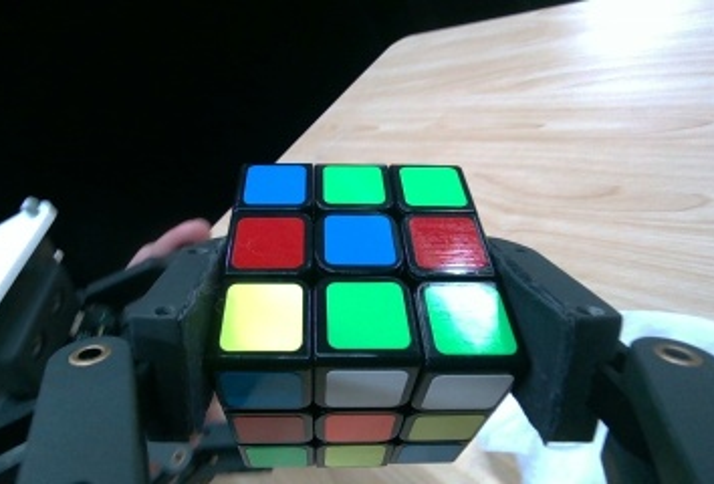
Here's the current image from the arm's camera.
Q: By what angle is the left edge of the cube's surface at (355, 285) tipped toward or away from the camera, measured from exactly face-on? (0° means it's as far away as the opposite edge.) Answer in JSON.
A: {"direction": "toward", "degrees": 6}
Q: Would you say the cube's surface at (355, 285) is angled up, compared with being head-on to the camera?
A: Yes.
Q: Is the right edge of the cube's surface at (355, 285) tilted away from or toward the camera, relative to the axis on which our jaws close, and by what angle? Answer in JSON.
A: {"direction": "none", "degrees": 0}
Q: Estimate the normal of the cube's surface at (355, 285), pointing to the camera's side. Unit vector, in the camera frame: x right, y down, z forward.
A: [0.08, -0.65, -0.75]
